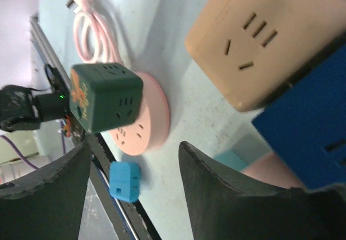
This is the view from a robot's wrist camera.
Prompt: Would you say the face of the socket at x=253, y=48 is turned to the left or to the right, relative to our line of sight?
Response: to the left

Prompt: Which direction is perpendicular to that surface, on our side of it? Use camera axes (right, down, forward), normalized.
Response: x=-0.71, y=0.17, z=-0.68

